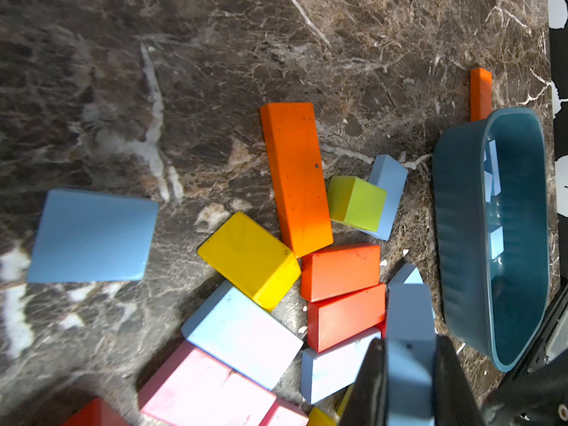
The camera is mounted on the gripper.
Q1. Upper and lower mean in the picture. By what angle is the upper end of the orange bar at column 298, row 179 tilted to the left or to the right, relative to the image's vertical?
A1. 11 degrees left

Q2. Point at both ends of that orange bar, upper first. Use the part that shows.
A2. column 283, row 102 and column 311, row 253

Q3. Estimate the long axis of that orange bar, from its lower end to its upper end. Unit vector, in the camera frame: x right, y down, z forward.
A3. x=-0.20, y=-0.97, z=-0.17

